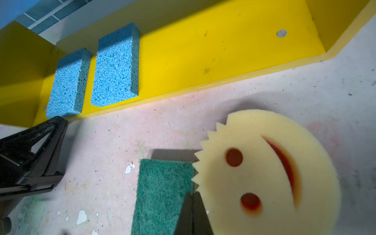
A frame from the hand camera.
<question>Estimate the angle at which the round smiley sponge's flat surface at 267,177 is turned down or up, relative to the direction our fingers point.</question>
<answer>42 deg up</answer>
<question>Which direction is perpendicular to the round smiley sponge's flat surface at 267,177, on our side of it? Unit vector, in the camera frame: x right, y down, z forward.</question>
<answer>x=-0.35, y=-0.27, z=-0.90</answer>
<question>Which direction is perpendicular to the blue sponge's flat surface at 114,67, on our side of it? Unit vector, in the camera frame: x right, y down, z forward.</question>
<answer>x=-0.34, y=-0.26, z=-0.90</answer>
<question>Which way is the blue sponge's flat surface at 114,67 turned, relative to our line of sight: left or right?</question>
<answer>left</answer>
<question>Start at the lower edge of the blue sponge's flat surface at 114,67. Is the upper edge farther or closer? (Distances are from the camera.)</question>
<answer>farther</answer>
